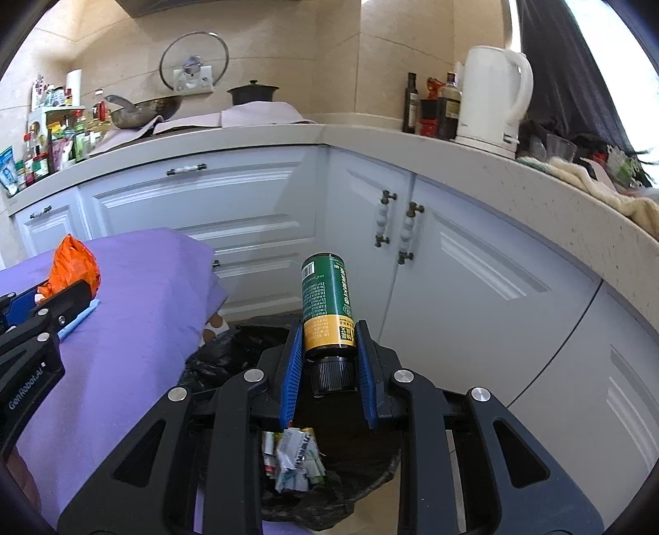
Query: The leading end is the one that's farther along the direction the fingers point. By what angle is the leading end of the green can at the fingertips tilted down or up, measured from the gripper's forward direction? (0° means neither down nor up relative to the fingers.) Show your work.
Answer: Ends: upper (x=319, y=253); lower (x=333, y=358)
Axis, lower to upper (right, down, forward): x=-0.12, y=-0.80, z=0.59
Fingers: x=0.00, y=-0.26, z=0.97
Result: 39 degrees up.
